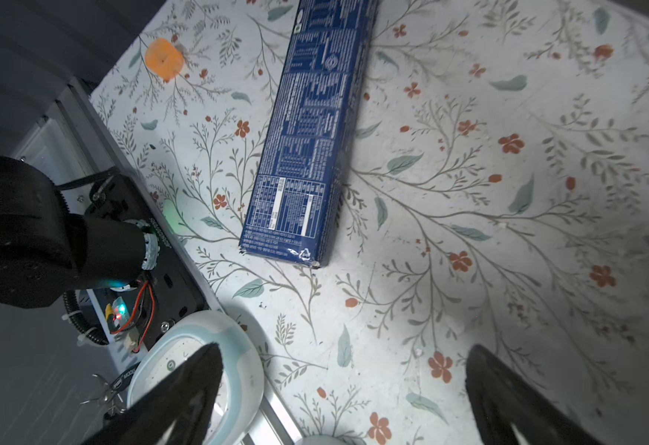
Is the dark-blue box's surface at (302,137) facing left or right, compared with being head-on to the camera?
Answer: left
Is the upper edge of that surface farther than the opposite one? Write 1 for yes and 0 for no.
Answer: 1
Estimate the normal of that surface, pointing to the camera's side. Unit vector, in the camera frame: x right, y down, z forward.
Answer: (-0.34, -0.17, -0.92)
